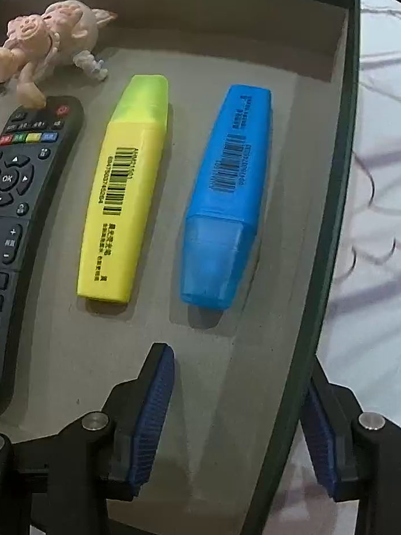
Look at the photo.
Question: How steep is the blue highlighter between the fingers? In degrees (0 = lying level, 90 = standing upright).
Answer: 1 degree

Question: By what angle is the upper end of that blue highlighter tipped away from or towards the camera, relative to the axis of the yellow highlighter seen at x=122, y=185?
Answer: 5 degrees away

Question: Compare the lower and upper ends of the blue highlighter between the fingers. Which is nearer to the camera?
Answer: Lower

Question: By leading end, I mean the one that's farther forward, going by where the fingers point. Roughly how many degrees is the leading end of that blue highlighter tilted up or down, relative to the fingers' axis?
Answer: 58 degrees up

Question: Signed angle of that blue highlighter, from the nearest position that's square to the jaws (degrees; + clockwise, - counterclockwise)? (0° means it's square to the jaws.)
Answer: 12

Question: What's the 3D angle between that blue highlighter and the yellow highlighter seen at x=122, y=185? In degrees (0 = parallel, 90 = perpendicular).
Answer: 7 degrees

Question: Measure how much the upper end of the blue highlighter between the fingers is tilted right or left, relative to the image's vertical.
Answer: 12 degrees right

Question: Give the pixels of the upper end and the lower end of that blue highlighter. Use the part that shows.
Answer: x=252, y=86 and x=203, y=307

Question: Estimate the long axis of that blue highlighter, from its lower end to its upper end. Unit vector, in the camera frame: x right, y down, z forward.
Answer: [0.21, -0.94, 0.28]

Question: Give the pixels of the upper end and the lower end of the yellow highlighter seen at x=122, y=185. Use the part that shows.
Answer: x=153, y=73 and x=100, y=300

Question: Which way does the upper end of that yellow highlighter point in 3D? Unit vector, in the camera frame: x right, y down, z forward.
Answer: [0.13, -0.97, 0.19]

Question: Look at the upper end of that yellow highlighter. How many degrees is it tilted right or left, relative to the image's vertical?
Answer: 13 degrees right

